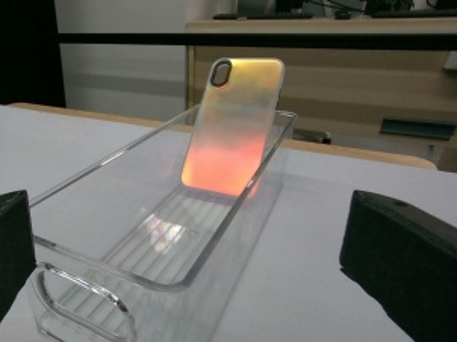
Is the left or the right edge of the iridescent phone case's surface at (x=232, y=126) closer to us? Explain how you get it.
Normal (right, down, forward): (-0.15, -0.30, -0.94)
Result: right

